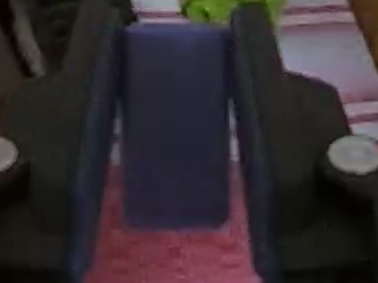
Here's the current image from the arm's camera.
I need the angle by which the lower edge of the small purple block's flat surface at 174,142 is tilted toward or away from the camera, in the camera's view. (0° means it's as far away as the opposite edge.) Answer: away from the camera by 6 degrees
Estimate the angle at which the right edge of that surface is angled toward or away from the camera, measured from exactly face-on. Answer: away from the camera by 1 degree
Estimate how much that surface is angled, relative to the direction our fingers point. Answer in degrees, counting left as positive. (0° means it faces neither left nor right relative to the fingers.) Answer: 0
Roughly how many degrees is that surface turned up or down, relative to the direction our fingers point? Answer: up by 34 degrees
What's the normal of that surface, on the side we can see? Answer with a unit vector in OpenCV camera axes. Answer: (0.04, 0.10, -0.99)
